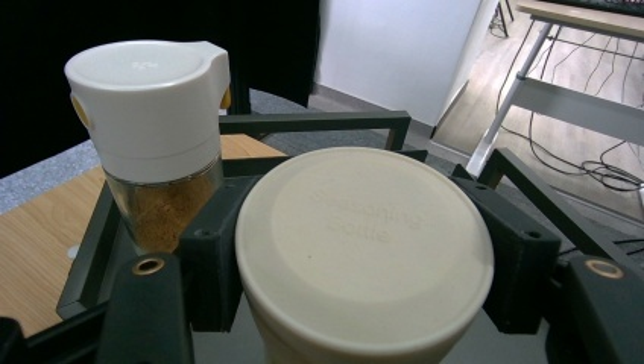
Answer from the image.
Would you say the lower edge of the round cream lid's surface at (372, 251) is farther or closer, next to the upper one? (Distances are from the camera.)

Closer

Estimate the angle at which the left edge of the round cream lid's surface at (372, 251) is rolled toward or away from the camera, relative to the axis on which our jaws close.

2 degrees toward

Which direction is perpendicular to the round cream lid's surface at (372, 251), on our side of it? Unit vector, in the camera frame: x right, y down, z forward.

x=0.04, y=-0.71, z=-0.70

